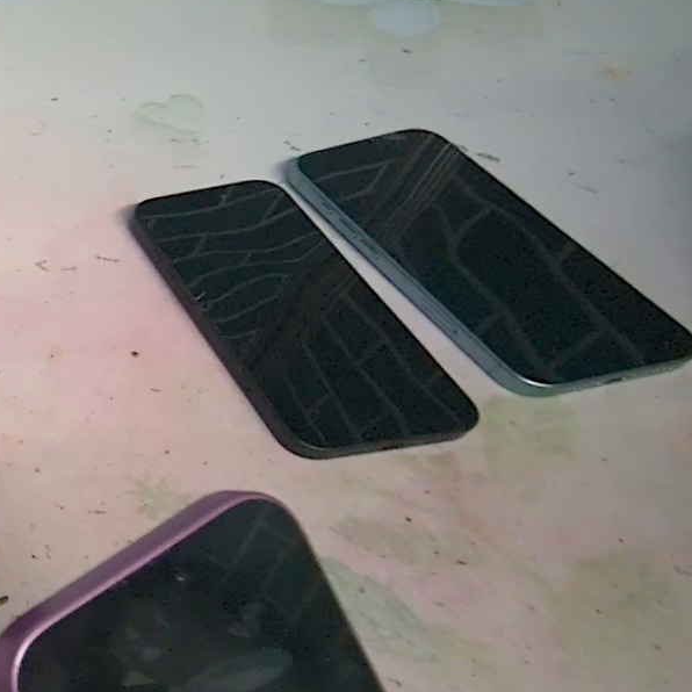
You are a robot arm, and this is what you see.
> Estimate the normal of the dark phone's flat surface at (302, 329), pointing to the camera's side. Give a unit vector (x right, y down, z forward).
(0.41, -0.62, -0.67)
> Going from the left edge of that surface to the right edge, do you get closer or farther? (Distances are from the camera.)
farther
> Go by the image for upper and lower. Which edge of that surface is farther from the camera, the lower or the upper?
the upper edge
